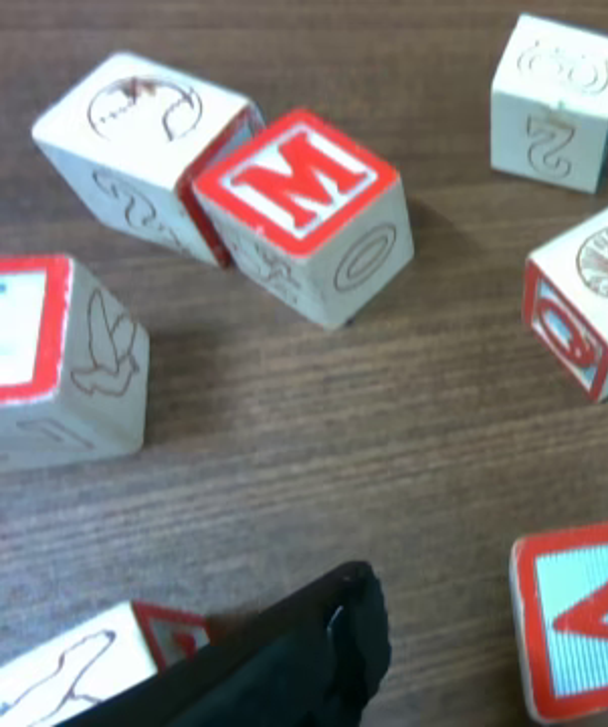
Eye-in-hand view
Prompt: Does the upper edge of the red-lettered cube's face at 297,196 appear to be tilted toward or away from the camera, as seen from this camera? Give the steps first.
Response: Normal (right, down, forward): x=-0.22, y=-0.42, z=-0.88
Result: Away

